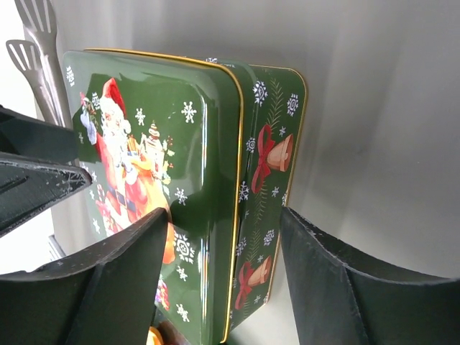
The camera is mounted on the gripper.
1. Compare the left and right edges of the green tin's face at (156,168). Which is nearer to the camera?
the right edge
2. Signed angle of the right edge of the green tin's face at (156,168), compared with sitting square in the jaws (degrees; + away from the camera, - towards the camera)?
-43
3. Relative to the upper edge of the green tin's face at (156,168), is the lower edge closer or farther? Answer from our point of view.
farther
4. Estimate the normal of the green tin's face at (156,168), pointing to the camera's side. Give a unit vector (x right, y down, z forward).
[-0.68, 0.26, -0.69]
